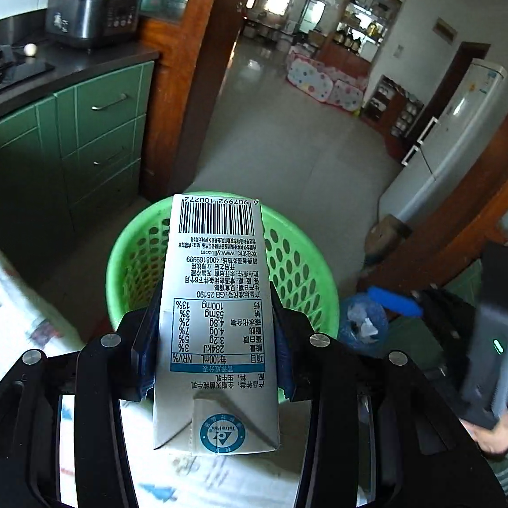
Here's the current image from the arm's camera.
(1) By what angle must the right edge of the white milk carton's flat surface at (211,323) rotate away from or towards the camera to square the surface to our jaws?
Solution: turn it 4° towards the camera
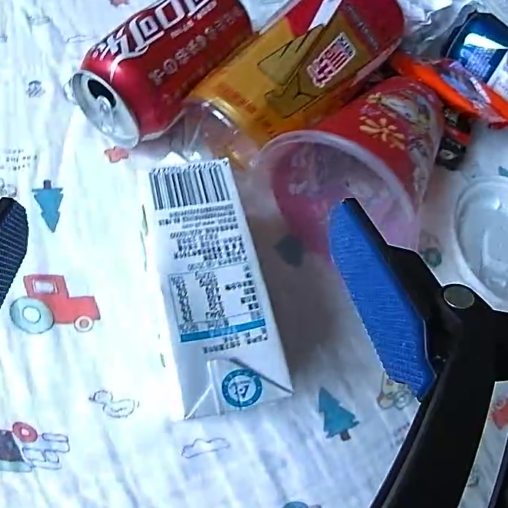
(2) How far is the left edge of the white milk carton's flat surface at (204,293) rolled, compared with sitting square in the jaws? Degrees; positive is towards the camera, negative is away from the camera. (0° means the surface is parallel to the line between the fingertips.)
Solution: 2
